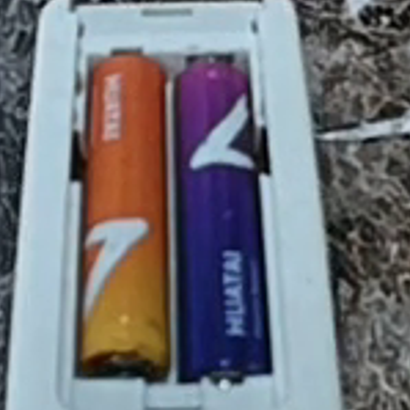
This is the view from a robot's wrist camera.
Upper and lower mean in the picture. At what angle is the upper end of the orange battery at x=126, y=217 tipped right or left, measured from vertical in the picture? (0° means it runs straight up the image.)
0 deg.

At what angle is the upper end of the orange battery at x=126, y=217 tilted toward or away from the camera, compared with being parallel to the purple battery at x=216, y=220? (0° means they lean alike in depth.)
1 deg away from the camera.

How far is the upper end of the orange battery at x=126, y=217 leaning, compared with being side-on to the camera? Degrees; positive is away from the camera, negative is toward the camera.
34

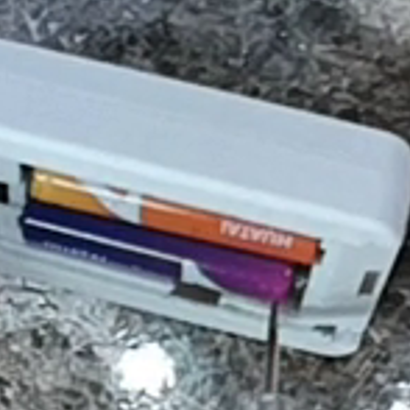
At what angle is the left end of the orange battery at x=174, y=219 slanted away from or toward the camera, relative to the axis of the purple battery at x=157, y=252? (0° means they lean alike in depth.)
1 deg toward the camera.

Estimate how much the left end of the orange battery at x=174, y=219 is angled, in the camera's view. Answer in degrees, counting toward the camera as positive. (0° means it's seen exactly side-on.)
-5

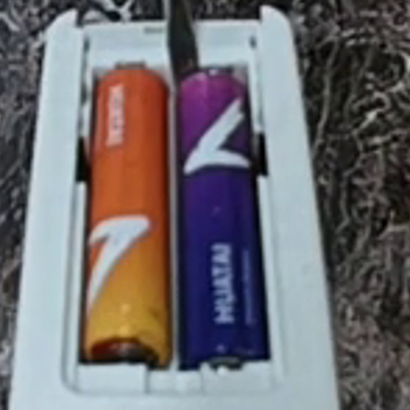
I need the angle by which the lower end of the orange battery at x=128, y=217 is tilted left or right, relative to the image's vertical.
0 deg.

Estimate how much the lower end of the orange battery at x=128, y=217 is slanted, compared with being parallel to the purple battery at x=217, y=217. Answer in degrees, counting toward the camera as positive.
0

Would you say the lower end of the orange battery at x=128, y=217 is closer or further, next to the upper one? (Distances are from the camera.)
Closer.

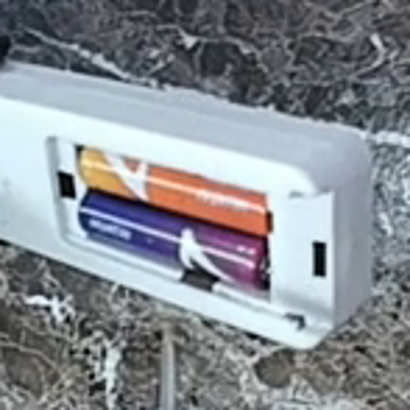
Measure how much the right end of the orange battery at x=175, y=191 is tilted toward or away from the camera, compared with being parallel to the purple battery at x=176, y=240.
1 deg away from the camera.

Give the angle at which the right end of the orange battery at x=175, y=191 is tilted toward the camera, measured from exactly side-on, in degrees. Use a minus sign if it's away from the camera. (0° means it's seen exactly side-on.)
34

